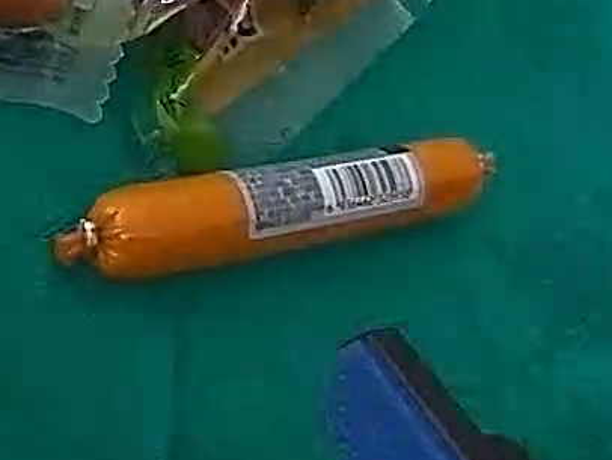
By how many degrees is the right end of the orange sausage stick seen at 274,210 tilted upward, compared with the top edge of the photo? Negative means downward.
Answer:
11
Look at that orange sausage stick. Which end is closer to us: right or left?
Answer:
Left.
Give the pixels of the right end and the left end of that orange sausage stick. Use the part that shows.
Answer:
493,164 and 51,249
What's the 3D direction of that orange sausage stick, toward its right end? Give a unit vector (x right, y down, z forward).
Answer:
x=0.82, y=-0.16, z=0.55
